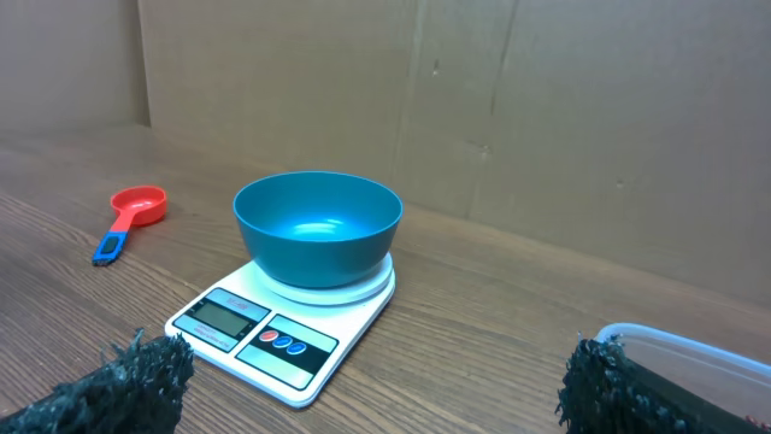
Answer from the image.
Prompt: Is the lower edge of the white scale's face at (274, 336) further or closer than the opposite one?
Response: Closer.

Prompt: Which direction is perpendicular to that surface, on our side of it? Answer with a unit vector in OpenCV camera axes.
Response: (0.06, -0.85, -0.52)

